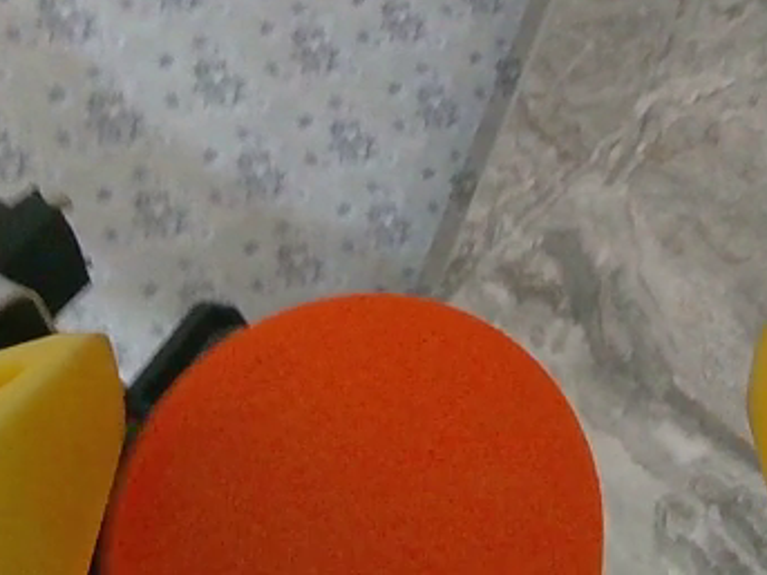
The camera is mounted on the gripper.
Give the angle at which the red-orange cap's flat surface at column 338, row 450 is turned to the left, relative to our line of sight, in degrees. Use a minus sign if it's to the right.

8

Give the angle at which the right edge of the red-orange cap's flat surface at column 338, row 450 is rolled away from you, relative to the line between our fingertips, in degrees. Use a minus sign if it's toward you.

-2

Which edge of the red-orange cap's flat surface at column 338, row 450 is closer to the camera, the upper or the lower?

The lower edge

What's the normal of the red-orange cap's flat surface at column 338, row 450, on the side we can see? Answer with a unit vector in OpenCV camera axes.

x=-0.09, y=-0.48, z=-0.87

